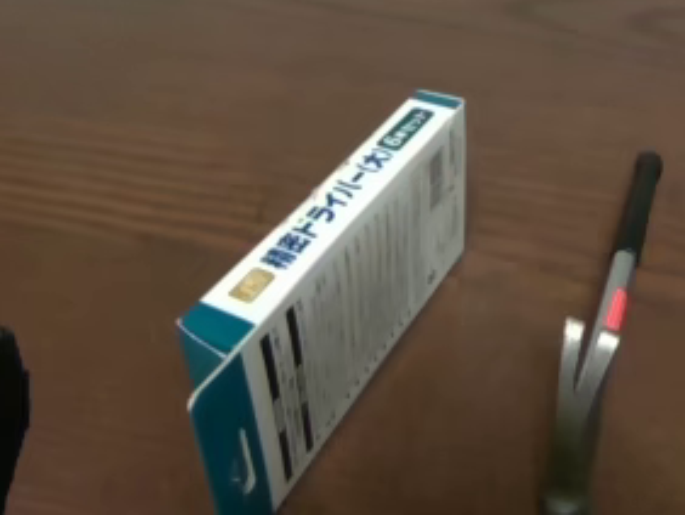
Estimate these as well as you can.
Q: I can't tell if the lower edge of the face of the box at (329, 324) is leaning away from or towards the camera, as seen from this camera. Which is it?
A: Away.
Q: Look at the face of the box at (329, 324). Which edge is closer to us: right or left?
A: Left.
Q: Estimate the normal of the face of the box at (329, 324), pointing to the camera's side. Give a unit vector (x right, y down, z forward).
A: (0.83, 0.32, -0.45)
